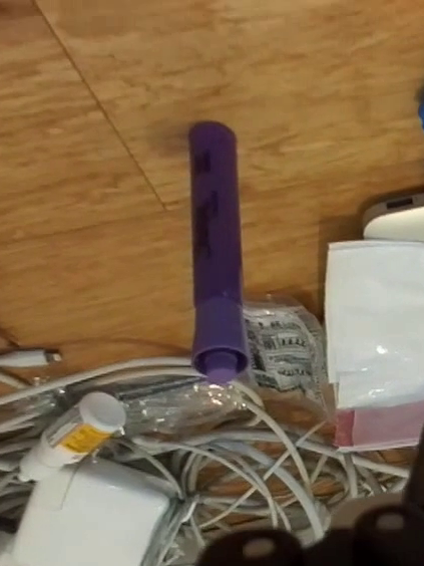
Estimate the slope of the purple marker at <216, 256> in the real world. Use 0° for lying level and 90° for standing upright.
88°
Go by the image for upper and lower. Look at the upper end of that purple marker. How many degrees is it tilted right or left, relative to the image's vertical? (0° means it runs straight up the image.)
Left by 1°
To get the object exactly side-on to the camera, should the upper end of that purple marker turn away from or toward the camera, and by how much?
Turn it toward the camera by 44°
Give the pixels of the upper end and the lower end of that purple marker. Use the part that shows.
<212, 122> and <219, 384>
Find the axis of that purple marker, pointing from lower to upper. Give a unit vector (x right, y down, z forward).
x=0.00, y=-0.75, z=0.66
